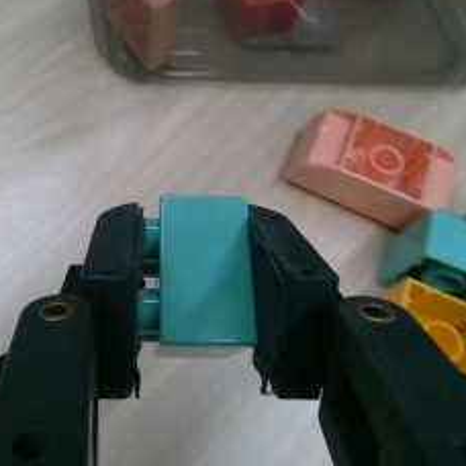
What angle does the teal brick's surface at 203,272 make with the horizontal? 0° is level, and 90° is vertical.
6 degrees.
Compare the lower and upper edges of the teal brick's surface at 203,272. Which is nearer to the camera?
The lower edge.
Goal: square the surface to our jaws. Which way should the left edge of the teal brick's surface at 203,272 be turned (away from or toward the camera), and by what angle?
0 degrees.
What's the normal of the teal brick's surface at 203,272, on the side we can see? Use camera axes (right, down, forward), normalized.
[0.16, -0.49, -0.86]
